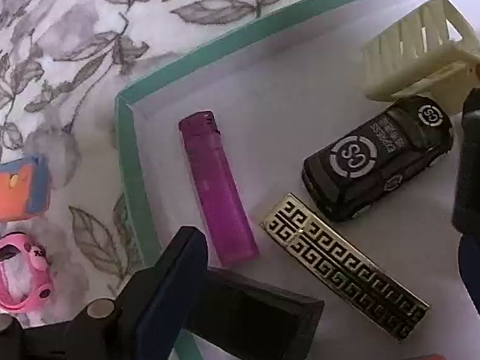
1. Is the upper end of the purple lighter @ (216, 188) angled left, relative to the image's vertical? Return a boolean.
True
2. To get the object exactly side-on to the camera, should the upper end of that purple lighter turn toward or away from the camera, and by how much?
Turn it 21 deg toward the camera.
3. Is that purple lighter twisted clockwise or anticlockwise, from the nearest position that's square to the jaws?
Anticlockwise.
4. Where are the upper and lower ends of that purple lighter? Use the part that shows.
(194, 113) and (241, 262)
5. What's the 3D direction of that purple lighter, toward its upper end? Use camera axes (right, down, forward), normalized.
[-0.30, -0.89, 0.34]
